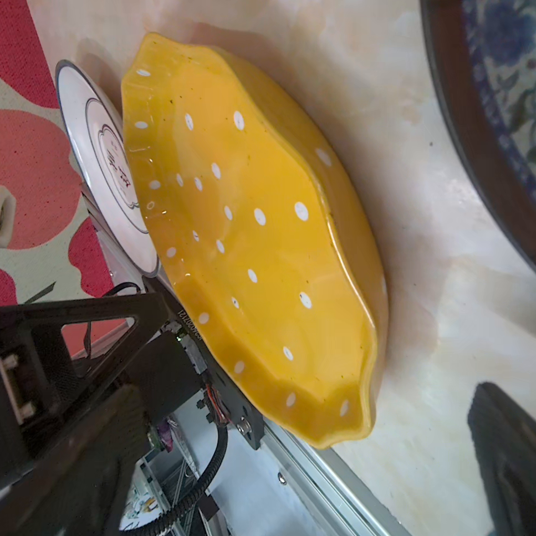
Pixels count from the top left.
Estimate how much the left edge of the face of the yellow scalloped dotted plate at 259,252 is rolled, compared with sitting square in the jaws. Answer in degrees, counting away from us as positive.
45
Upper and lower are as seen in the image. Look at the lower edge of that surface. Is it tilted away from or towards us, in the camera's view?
away
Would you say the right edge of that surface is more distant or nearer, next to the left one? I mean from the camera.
nearer
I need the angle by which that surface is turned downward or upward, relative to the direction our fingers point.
down by 5°
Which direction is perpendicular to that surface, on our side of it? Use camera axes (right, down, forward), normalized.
[-0.75, 0.47, -0.46]
